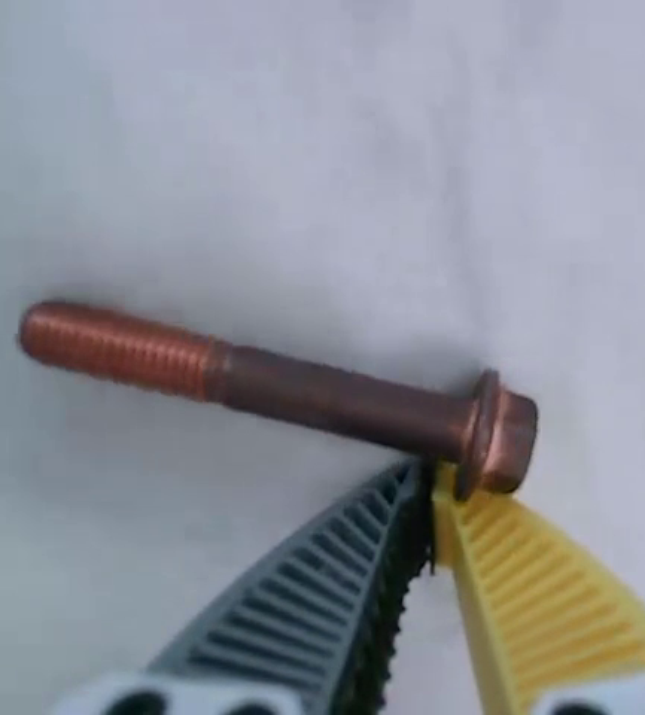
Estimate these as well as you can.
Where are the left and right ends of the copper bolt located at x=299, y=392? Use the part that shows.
x=19, y=324 and x=533, y=449
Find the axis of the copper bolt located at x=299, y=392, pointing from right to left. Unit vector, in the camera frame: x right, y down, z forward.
[-0.96, -0.24, 0.14]
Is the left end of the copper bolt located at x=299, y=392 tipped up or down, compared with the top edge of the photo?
Up
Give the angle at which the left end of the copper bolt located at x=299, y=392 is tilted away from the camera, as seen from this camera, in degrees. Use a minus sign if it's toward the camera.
10
